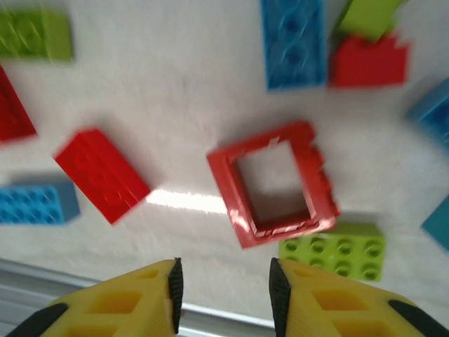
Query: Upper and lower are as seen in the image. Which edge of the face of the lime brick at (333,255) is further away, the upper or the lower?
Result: The lower edge.
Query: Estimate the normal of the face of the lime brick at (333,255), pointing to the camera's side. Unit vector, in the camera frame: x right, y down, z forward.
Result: [-0.22, 0.15, -0.96]
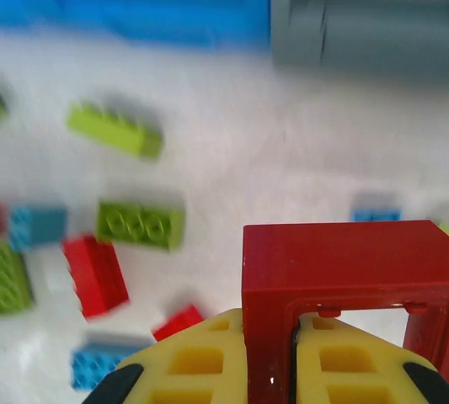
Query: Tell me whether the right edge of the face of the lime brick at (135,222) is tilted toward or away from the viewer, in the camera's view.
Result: Toward the viewer.
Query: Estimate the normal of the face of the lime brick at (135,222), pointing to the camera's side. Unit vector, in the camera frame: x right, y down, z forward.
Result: [-0.27, 0.07, -0.96]
